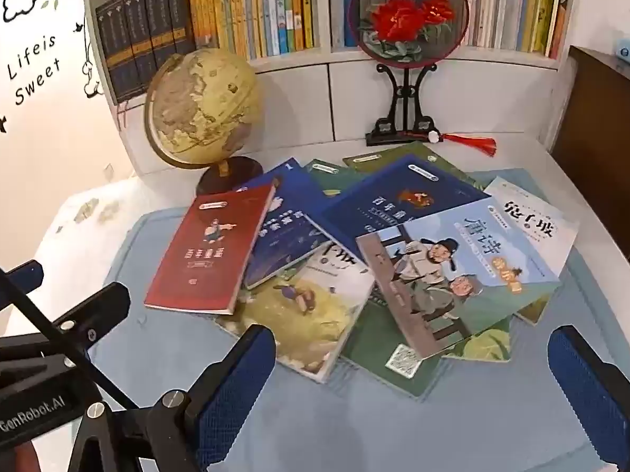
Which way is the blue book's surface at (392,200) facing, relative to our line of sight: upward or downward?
Up
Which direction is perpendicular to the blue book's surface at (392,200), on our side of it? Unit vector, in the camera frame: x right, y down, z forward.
[-0.12, -0.70, -0.70]
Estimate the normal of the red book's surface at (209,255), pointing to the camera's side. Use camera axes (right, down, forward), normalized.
[-0.27, -0.66, -0.70]
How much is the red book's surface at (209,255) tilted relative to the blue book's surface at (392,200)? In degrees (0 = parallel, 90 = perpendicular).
9 degrees
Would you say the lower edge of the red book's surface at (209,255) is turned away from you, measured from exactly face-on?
Nope
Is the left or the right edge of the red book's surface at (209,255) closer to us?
Right
